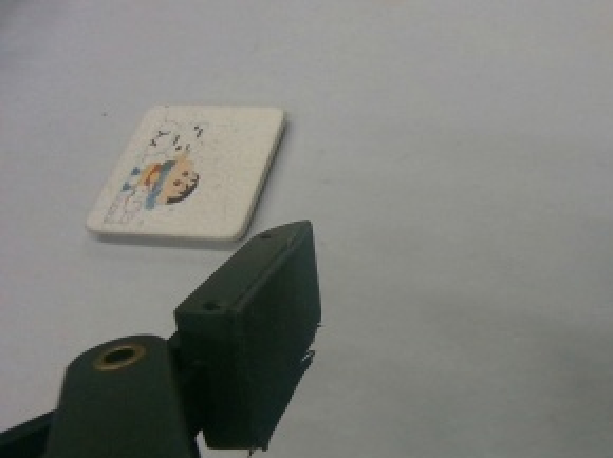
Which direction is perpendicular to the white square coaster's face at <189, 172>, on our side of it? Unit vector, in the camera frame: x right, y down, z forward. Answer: [-0.33, -0.51, -0.80]
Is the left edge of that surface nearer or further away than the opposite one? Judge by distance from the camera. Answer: further away
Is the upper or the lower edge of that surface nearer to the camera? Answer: the lower edge
